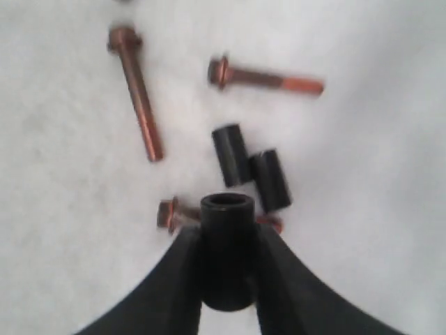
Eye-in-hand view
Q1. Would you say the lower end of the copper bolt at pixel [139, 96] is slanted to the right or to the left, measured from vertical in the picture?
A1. Right.

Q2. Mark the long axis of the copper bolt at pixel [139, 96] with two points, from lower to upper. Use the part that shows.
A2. [157, 161] and [119, 25]

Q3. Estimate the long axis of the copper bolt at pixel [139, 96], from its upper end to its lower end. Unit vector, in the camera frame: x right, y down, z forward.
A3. [0.26, 0.96, 0.10]

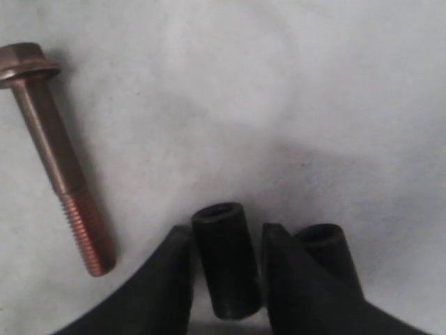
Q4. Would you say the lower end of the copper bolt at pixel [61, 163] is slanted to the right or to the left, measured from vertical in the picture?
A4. Right.

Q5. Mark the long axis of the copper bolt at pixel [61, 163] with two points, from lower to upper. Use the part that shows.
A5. [107, 272] and [10, 44]

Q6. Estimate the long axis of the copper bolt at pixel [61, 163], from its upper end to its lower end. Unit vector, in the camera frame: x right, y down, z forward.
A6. [0.30, 0.92, 0.24]

